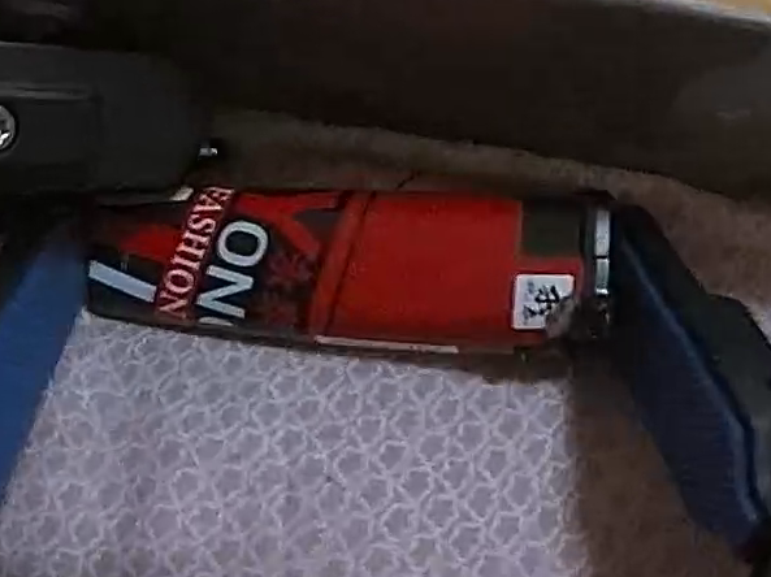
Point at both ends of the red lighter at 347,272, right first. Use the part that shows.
609,275 and 86,251
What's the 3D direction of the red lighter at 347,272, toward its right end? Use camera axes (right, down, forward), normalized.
x=1.00, y=0.04, z=-0.06
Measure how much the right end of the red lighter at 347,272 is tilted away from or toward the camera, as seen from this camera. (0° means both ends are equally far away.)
7 degrees toward
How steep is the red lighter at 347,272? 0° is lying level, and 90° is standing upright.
2 degrees
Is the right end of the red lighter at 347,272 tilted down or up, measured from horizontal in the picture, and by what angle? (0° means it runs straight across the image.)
3 degrees down
